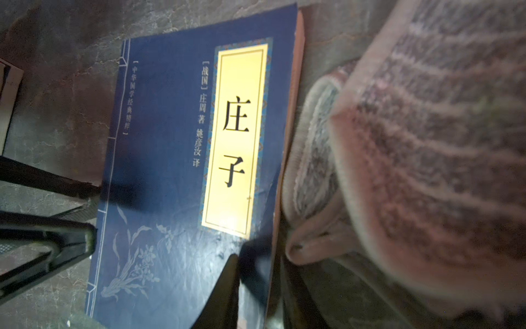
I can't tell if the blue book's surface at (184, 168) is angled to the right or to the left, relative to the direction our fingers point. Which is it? To the left
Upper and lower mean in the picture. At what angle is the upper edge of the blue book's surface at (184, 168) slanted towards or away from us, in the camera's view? Away from us by 1°
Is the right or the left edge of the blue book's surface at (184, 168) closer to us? The right edge
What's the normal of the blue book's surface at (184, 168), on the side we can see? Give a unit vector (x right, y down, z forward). (-0.33, -0.03, -0.94)
